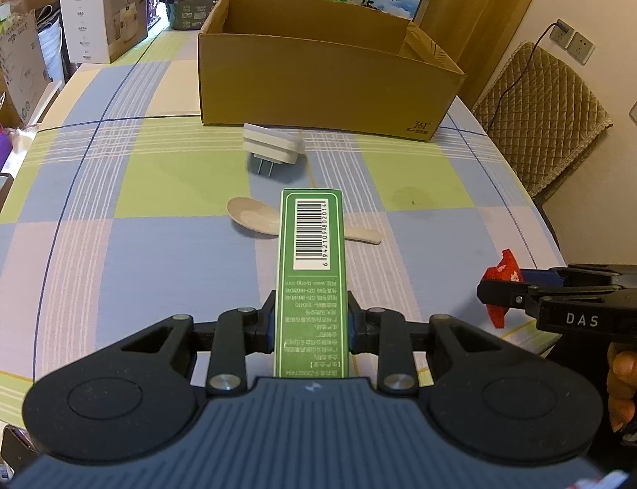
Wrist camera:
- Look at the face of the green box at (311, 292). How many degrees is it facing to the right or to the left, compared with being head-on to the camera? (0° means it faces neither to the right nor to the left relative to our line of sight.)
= 0°.
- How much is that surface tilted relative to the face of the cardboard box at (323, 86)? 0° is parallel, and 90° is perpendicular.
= 89°.
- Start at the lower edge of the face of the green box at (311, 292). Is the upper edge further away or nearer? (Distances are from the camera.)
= Further away.
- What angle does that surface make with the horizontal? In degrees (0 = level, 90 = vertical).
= 11°.
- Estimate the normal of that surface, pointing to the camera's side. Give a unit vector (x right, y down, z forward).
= x=0.03, y=-0.43, z=-0.90
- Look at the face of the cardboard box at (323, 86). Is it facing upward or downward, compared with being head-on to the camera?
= Down.
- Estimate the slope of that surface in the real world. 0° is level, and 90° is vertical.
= 88°.
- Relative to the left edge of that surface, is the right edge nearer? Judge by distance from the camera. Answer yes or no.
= No.
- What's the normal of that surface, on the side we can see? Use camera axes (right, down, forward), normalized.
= x=0.12, y=0.89, z=-0.45
